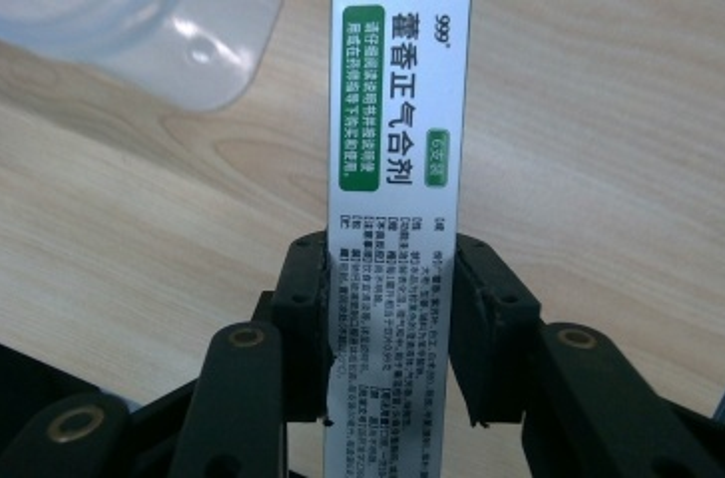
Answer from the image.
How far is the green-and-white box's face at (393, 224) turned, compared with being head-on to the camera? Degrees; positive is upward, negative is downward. -5
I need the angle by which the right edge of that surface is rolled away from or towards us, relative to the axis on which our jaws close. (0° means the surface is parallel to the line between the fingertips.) Towards by 3°
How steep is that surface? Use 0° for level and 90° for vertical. 3°
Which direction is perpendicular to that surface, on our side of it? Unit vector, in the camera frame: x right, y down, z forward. (-0.01, 0.12, -0.99)
